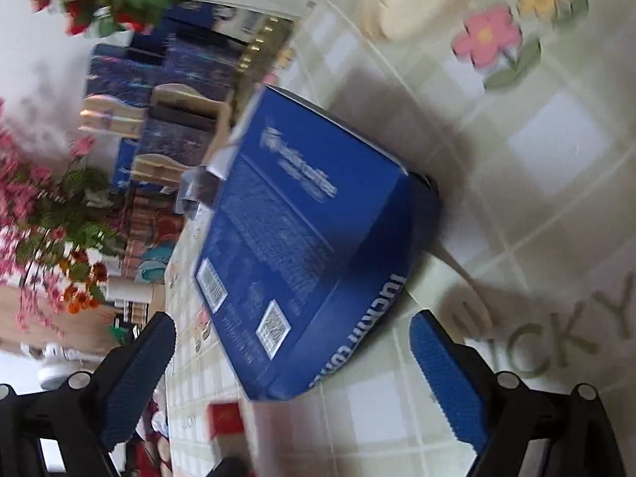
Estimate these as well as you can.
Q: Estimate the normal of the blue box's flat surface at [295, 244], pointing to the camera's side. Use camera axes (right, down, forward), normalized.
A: [-0.71, -0.03, -0.70]
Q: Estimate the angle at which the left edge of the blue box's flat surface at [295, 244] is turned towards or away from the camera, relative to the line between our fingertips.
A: 50° away
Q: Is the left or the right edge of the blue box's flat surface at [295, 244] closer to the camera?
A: Right
